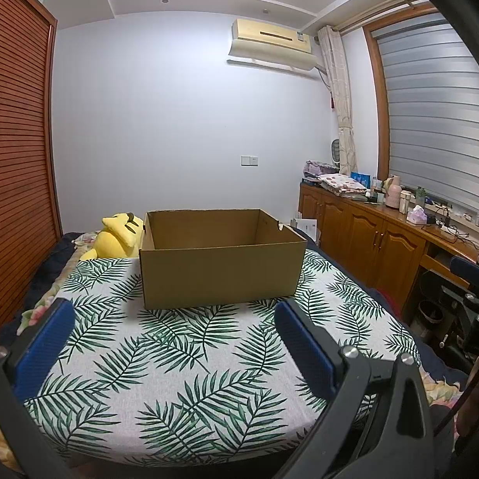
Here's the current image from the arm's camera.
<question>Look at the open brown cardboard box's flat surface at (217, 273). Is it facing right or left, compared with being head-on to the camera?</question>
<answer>Right</answer>
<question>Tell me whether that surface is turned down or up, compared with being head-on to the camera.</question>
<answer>Down</answer>
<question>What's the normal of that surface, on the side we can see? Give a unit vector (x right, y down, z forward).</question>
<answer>(0.32, 0.41, -0.86)</answer>
